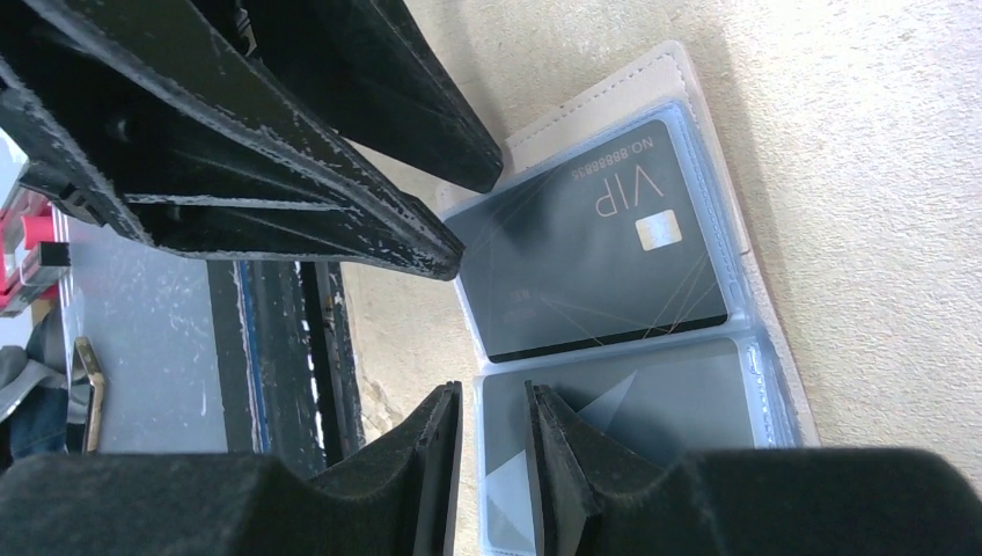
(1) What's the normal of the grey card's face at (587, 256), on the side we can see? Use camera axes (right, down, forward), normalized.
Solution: (-0.67, 0.07, -0.74)
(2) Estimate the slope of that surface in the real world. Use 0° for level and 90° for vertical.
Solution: 4 deg
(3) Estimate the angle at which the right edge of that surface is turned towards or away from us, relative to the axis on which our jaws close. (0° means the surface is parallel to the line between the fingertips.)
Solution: 42 deg towards
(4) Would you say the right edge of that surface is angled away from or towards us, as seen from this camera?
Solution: Towards
